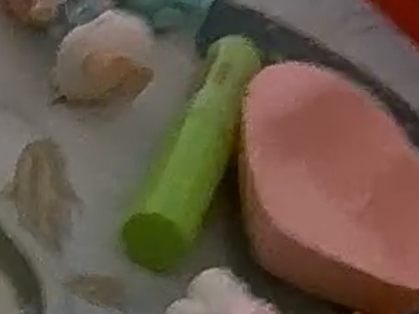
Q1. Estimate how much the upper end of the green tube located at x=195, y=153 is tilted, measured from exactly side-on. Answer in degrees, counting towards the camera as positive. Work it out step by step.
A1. Ends: upper x=243, y=35; lower x=143, y=269
Axis, lower to upper (right, down, forward): x=0.25, y=-0.59, z=0.77
Result: -51

